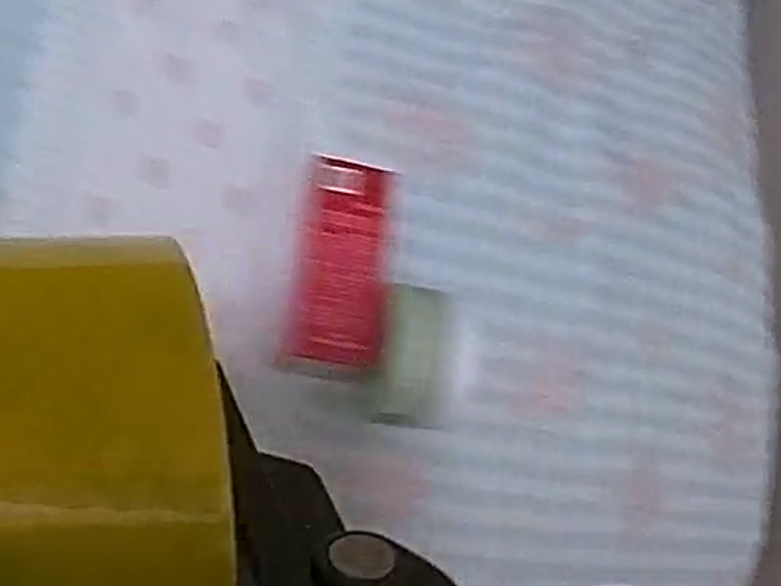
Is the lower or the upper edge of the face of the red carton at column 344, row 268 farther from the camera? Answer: The upper edge.
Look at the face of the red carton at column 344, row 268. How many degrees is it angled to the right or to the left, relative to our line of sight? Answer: 21° to the right.
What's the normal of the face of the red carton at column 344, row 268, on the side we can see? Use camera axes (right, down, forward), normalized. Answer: x=0.39, y=-0.23, z=-0.89
